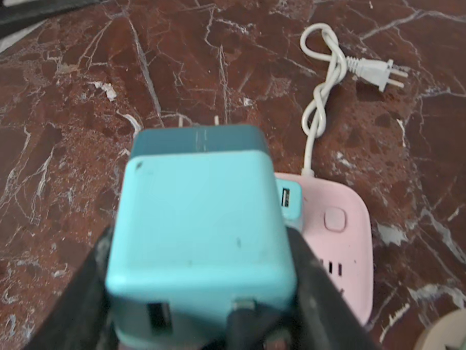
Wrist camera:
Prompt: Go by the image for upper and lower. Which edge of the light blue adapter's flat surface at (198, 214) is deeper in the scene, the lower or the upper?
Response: The upper edge.

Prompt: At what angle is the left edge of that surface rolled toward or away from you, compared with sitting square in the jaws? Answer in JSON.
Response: {"direction": "away", "degrees": 3}

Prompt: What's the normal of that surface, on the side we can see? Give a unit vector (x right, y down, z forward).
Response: x=0.02, y=-0.65, z=-0.76

